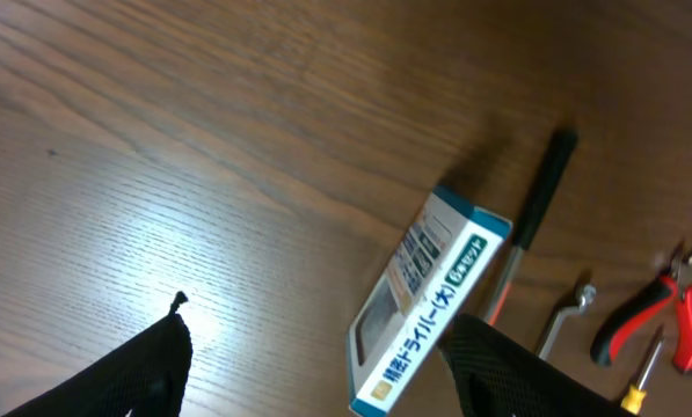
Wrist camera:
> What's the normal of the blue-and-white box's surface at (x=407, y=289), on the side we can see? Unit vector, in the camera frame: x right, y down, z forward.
x=-0.88, y=-0.45, z=-0.17
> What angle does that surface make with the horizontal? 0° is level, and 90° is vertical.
87°.
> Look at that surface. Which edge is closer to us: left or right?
The right edge.
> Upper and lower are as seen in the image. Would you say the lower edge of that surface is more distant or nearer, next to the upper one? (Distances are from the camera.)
Nearer.
